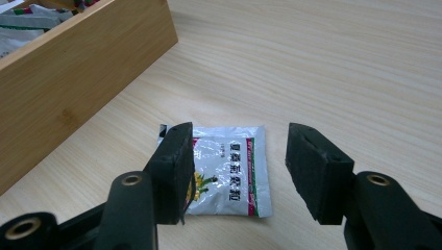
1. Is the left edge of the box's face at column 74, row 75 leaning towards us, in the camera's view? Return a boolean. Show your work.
Normal (right, down, forward): [0.83, 0.39, -0.39]
Result: True
